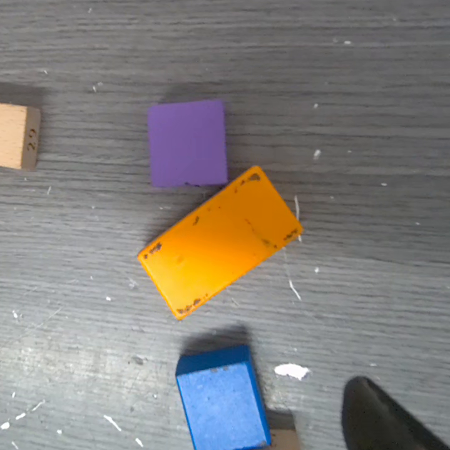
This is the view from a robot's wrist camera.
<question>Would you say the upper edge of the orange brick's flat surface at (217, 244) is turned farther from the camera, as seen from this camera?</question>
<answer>no</answer>
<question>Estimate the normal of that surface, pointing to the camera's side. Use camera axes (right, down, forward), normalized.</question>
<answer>[-0.01, 0.16, -0.99]</answer>
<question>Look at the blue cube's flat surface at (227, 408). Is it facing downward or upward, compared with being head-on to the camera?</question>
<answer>downward</answer>
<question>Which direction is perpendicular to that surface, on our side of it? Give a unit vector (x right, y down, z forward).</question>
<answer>[-0.01, 0.17, -0.99]</answer>
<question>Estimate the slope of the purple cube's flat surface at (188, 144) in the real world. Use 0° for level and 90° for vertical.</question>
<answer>1°</answer>
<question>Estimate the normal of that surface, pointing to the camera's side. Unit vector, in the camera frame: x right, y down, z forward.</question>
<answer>[0.00, 0.15, -0.99]</answer>
